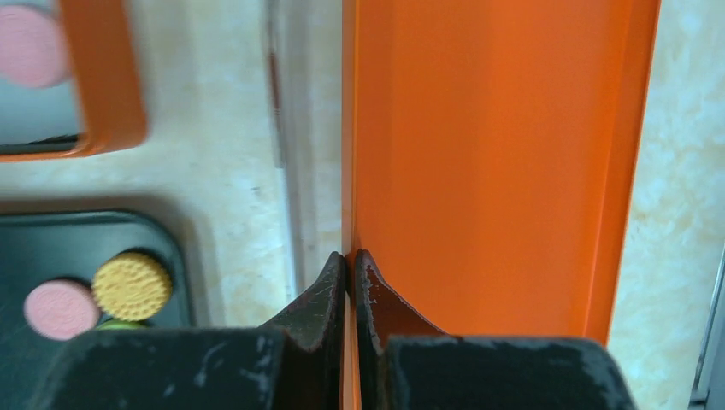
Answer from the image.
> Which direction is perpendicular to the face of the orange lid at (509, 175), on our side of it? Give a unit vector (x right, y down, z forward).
[0.33, 0.11, -0.94]
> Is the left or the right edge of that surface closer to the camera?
Left.
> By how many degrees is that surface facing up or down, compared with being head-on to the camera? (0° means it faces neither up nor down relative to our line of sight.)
Down by 3 deg.
